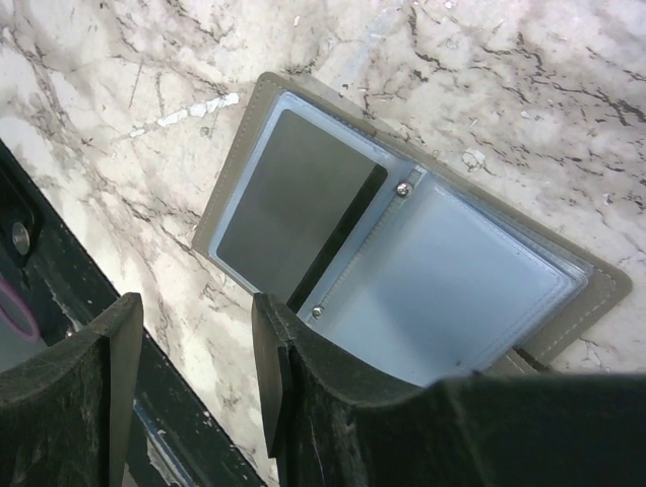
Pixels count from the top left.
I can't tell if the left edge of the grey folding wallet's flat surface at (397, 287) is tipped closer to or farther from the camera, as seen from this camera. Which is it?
Farther.
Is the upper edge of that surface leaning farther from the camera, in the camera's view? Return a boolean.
False
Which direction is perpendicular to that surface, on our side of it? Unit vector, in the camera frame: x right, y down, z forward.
(-0.45, 0.21, -0.87)
